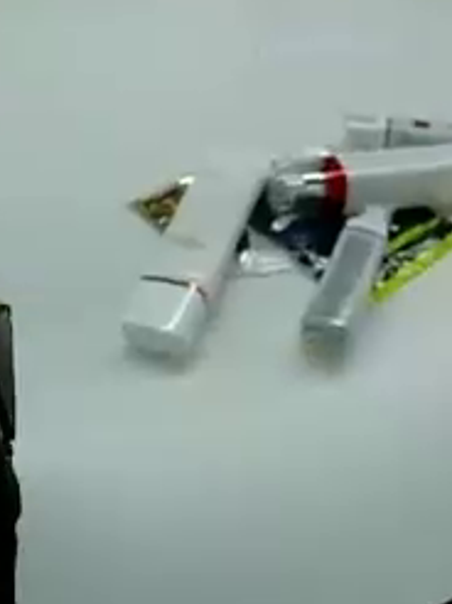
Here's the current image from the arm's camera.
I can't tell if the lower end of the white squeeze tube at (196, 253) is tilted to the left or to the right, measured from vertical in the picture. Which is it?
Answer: left
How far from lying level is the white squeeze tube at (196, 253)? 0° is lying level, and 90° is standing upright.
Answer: 1 deg
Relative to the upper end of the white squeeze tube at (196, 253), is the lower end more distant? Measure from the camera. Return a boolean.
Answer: false
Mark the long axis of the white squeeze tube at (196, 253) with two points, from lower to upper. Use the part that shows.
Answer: (147, 354) and (245, 152)
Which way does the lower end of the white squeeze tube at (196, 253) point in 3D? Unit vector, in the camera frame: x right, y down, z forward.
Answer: (-0.28, 0.74, -0.60)
